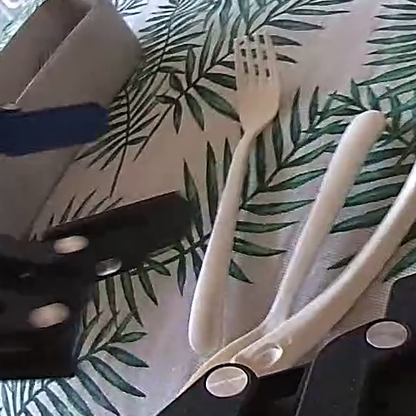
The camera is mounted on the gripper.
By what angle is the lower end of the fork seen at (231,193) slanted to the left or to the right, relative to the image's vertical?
13 deg left.

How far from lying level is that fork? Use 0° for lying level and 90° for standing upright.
4 deg.

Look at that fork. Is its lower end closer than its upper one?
Yes.

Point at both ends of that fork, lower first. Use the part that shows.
(202,355) and (276,34)

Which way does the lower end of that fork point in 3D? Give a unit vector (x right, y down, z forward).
[-0.23, 0.82, -0.52]

